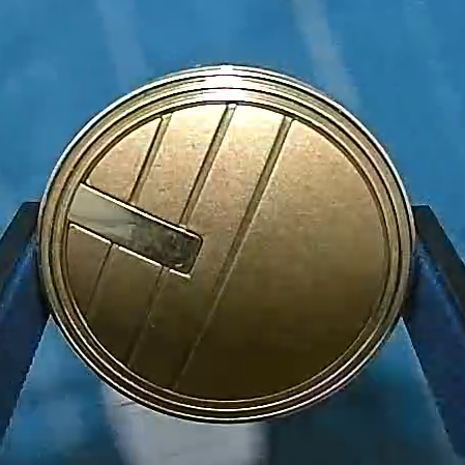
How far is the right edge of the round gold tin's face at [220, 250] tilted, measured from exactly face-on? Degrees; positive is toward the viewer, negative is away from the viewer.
3
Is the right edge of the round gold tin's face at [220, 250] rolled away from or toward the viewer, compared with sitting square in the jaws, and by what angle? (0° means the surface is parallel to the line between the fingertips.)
3° toward the viewer.
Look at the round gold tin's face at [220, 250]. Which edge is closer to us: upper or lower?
The upper edge.
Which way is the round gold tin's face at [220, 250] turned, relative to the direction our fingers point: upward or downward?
Upward.
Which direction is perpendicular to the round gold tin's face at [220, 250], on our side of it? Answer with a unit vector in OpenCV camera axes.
(-0.04, 0.16, -0.99)
